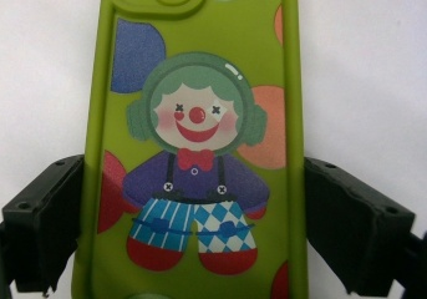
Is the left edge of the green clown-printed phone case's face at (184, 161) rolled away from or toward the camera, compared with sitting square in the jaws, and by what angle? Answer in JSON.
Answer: {"direction": "away", "degrees": 2}
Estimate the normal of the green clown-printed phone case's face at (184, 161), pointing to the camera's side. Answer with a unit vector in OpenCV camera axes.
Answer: [0.16, -0.17, -0.97]
